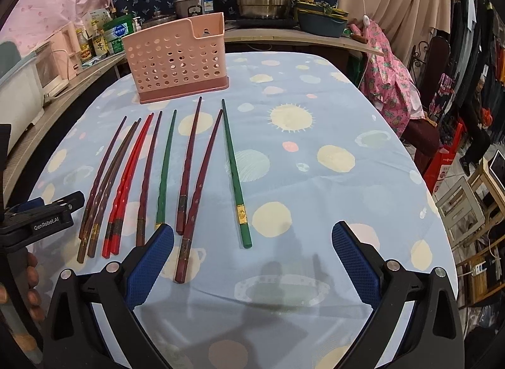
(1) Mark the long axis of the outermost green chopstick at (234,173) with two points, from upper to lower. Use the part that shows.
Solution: (222,99) and (248,248)
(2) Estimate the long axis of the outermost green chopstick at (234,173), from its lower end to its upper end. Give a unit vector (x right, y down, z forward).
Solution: (-0.19, -0.78, 0.60)
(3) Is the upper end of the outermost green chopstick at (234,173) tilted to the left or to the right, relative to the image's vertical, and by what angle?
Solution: 10° left
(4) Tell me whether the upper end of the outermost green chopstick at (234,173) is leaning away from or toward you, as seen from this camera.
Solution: away
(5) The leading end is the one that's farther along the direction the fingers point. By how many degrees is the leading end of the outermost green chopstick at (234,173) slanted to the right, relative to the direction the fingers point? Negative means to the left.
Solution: -13
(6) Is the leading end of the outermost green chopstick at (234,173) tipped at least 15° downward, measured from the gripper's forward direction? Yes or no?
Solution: no
